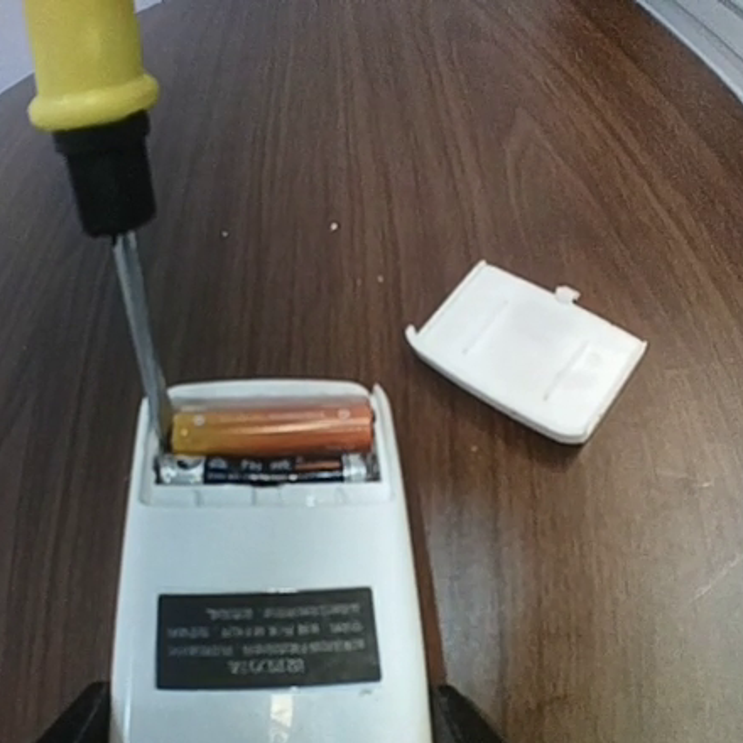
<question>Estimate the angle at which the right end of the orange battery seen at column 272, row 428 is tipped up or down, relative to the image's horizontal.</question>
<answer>Up by 1 degree.</answer>
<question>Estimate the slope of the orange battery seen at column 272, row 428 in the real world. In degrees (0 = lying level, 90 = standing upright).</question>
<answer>22 degrees.</answer>
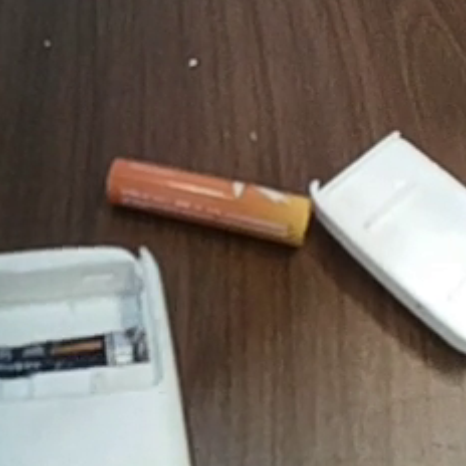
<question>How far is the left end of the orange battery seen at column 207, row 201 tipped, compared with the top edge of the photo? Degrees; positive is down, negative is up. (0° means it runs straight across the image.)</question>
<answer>-12</answer>
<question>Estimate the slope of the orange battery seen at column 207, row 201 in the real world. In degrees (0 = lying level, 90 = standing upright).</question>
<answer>0 degrees.</answer>
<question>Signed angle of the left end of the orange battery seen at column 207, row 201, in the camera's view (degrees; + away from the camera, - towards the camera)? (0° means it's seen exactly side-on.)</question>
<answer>10</answer>
